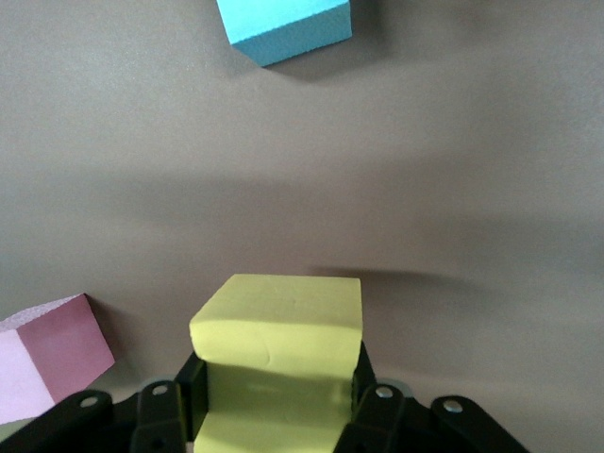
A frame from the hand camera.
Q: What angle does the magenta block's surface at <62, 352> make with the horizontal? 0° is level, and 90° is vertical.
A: 90 degrees
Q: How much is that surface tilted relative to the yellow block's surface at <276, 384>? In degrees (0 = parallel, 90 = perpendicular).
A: 86 degrees
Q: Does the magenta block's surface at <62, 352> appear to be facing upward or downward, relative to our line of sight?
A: up
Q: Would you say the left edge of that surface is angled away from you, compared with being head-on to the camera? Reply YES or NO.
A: NO
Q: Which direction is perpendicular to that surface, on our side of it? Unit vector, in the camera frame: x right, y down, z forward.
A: x=0.94, y=-0.28, z=-0.21
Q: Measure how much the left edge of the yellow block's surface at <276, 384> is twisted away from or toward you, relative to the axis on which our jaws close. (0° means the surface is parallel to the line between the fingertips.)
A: 5 degrees away
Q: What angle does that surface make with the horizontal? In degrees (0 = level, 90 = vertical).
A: 4 degrees
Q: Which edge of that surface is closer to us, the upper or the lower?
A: upper
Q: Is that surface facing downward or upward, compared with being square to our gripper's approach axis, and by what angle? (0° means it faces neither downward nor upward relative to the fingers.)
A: 5 degrees down
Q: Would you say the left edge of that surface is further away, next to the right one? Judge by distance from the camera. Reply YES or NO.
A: YES
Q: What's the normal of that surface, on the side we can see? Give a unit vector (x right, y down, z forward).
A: x=-0.09, y=0.16, z=-0.98
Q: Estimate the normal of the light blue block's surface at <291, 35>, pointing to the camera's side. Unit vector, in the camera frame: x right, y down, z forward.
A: x=0.27, y=0.95, z=0.17
